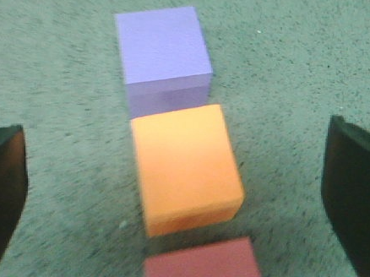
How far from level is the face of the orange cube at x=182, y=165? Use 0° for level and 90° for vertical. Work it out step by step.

Normal (right, down, forward): x=0.06, y=-0.37, z=-0.93
Up: x=0.07, y=-0.38, z=-0.92
Result: 1°

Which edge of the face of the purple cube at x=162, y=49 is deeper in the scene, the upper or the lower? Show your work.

Normal (right, down, forward): x=0.06, y=-0.36, z=-0.93
Result: The upper edge

